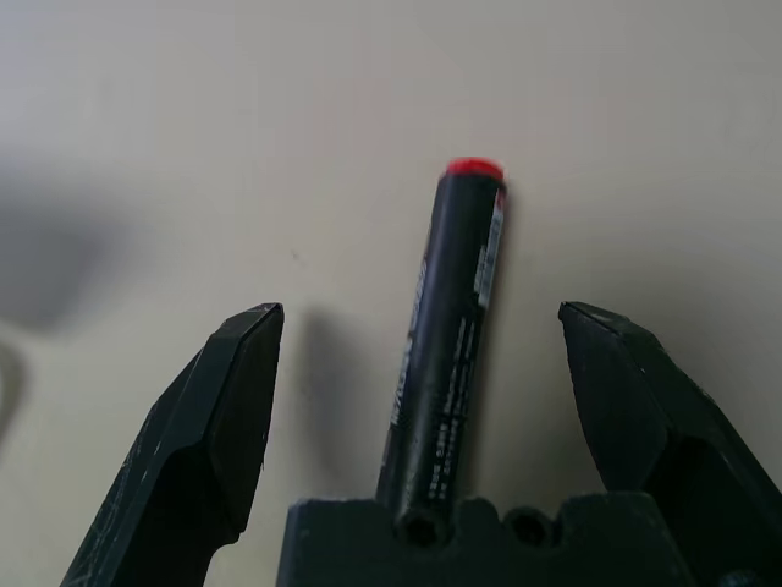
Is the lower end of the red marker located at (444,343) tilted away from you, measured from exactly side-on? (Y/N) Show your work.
Ends: lower (409,540); upper (477,158)
Axis, upper to lower (right, down, forward): x=-0.20, y=0.96, z=-0.20
Result: N
